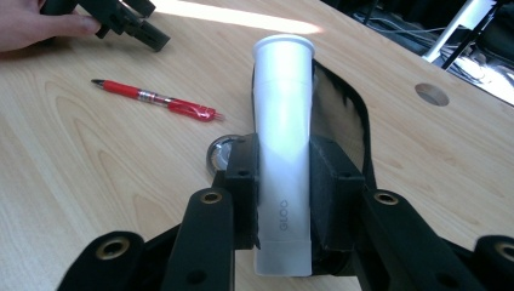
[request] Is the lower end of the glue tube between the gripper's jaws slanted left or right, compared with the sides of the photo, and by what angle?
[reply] 0°
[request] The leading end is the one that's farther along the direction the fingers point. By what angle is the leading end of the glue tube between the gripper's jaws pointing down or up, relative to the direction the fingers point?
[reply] 62° up
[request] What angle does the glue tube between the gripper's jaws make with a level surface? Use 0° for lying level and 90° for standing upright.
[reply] 27°
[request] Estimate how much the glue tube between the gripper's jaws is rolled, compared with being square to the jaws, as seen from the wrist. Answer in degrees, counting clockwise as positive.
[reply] 1
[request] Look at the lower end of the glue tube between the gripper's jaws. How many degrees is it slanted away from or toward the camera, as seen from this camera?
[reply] 10° toward
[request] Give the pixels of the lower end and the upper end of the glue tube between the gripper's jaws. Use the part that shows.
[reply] (283, 275) and (283, 35)
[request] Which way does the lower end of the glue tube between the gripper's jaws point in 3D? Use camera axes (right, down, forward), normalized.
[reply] [-0.02, 0.98, -0.17]
